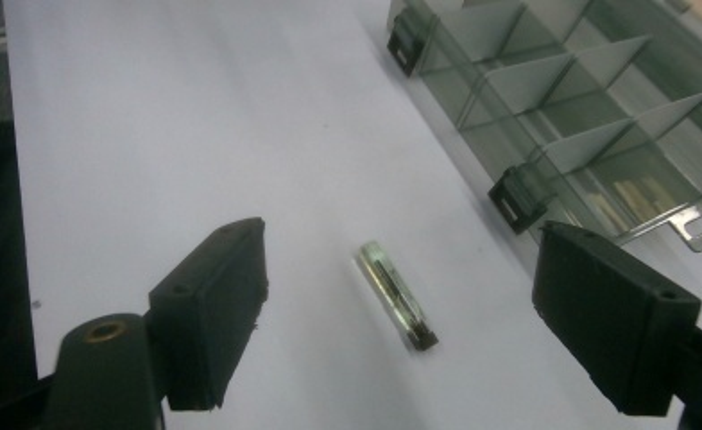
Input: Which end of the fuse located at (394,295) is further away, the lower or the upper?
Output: Upper
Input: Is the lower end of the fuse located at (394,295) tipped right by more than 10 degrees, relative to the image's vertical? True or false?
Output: True
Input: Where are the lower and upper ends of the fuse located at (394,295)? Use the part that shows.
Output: (427,349) and (363,244)
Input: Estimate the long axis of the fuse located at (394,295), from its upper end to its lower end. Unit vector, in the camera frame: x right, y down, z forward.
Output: [0.48, 0.78, -0.40]
